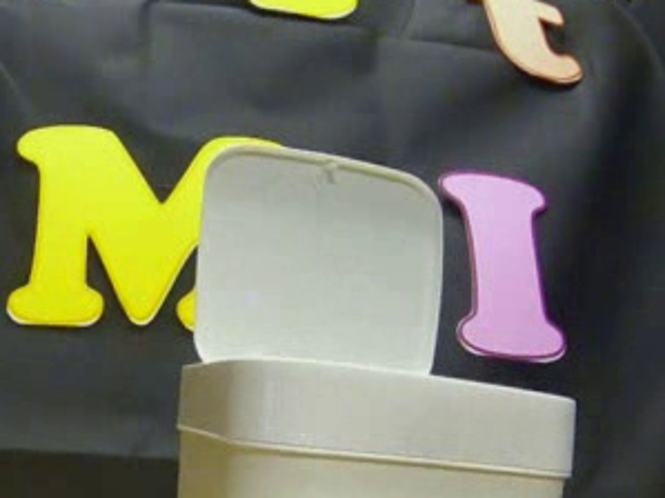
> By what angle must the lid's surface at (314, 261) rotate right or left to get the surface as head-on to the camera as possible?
Turn it 21° left
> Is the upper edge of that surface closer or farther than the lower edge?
Farther
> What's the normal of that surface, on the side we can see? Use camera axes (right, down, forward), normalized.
x=0.37, y=-0.17, z=-0.91
